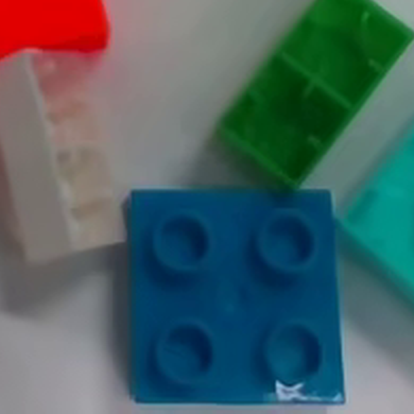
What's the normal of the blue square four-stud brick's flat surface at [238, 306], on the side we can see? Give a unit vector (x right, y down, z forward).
[0.10, -0.08, -0.99]

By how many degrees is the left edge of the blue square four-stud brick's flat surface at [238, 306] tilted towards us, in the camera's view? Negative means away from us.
7

